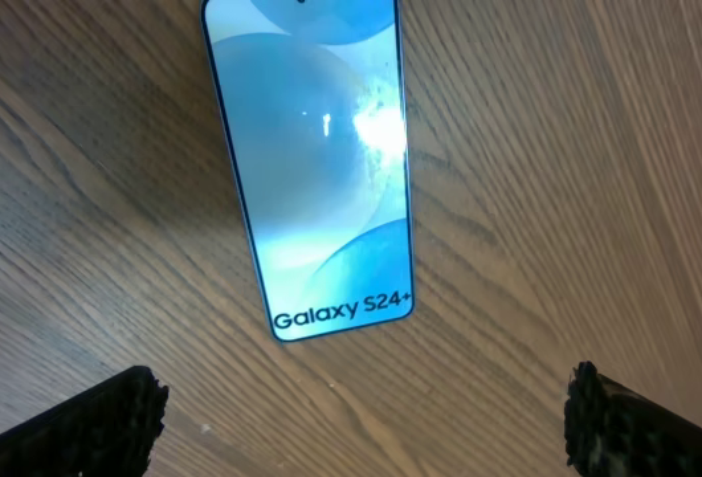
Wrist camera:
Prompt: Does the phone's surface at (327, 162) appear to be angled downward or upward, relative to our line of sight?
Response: down

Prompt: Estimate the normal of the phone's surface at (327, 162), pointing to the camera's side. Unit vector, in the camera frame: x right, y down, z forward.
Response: [0.18, 0.39, -0.90]

